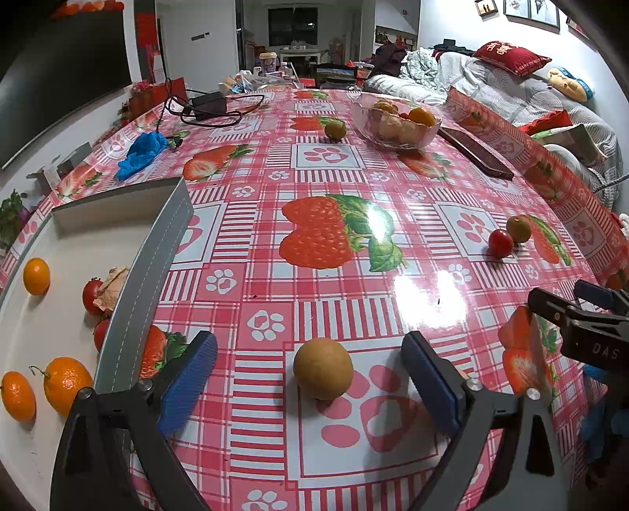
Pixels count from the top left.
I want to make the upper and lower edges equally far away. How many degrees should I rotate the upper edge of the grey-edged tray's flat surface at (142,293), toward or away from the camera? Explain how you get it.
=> Normal (right, down, forward): x=0.99, y=0.02, z=0.10
Result: turn it away from the camera by 5°
